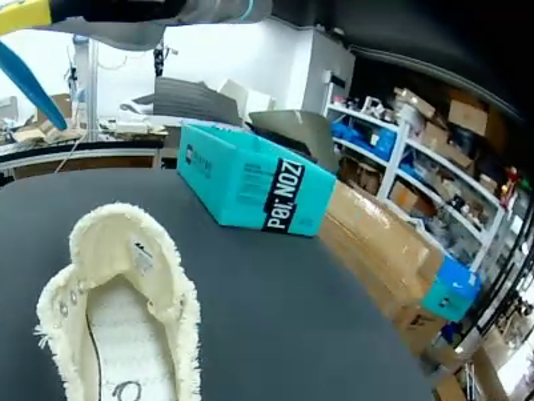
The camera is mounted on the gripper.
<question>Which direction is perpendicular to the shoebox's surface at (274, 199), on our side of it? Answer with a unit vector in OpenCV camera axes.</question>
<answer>x=0.45, y=0.40, z=-0.80</answer>
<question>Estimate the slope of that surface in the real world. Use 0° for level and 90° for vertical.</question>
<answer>90°</answer>
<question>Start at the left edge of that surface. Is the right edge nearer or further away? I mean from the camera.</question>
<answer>Further away</answer>
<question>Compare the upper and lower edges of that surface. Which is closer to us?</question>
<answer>Upper</answer>
